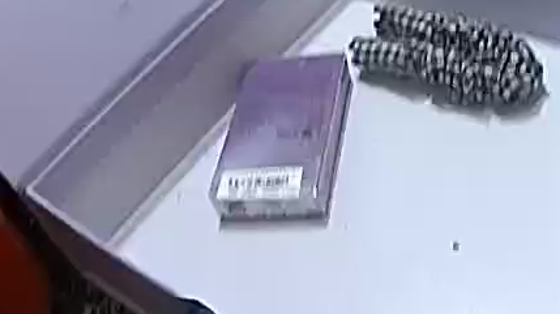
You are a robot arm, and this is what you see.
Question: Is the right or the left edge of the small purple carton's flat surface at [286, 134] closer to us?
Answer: Right.

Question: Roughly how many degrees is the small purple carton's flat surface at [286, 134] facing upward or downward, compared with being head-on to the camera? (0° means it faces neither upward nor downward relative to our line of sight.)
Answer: 45 degrees up.

